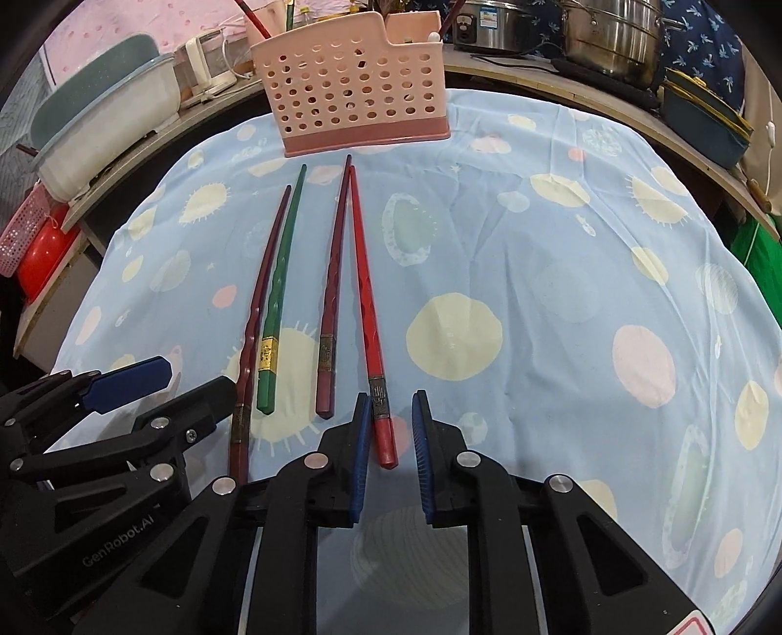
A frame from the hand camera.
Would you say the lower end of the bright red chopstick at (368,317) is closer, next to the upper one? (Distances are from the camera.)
yes
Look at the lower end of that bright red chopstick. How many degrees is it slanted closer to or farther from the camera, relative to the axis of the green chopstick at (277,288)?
0°
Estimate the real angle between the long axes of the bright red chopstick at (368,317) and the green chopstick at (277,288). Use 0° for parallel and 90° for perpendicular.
1°
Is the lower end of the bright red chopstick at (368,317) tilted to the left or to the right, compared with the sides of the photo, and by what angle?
7° right
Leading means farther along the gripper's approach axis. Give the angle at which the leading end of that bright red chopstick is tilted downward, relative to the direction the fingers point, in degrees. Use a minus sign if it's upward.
-42
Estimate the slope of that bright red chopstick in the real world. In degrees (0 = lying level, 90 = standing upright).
1°
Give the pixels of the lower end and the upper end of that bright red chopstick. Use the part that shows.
(389,469) and (352,165)
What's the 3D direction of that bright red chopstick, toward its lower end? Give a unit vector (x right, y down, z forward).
(0.14, 0.80, -0.58)
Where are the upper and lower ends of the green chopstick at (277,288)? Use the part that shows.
(305,164) and (264,414)
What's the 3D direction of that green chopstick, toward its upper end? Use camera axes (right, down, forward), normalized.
(-0.12, -0.80, 0.58)
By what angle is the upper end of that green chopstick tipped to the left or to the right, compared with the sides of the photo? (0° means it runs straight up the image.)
9° right
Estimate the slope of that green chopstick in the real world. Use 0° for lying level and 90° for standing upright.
1°
